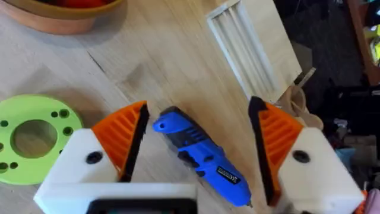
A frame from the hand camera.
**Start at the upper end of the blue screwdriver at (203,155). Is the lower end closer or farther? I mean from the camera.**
Farther

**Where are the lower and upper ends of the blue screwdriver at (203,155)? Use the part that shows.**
(249,205) and (163,111)

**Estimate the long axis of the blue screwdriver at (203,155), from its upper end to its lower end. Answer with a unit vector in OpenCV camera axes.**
x=0.62, y=0.73, z=0.28

